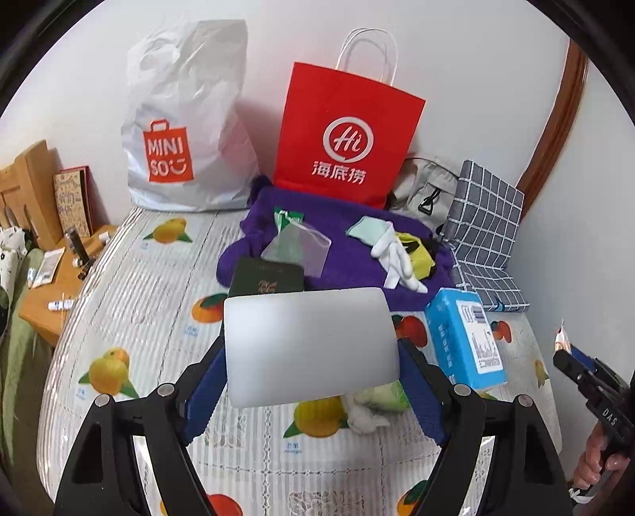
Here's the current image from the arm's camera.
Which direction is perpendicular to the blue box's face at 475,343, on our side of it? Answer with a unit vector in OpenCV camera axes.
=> (0.22, -0.68, -0.70)
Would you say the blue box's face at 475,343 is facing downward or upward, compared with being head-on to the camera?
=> up
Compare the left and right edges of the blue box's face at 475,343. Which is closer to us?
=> left
